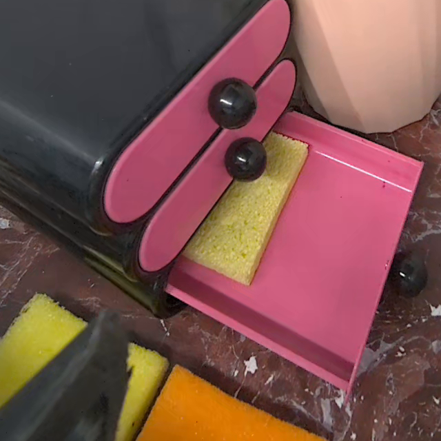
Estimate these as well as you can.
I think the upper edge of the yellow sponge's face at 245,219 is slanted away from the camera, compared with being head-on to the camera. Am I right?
yep

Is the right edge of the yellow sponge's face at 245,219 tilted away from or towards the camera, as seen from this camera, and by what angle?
towards the camera by 7°

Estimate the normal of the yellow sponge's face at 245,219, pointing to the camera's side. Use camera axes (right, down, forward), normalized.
x=-0.15, y=-0.43, z=-0.89

